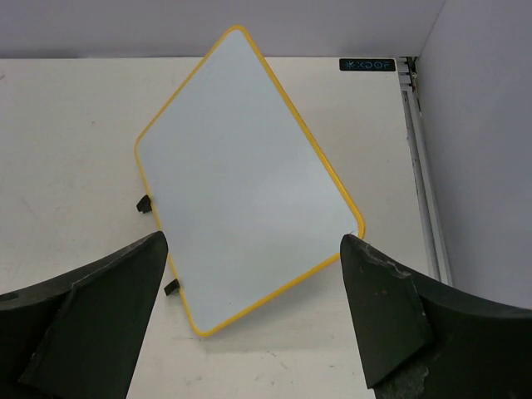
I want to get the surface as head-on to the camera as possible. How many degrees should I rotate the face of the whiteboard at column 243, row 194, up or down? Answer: turn it 8 deg down
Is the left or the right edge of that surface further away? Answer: the left edge
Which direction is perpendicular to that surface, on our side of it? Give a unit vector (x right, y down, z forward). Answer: [-0.58, -0.10, -0.81]
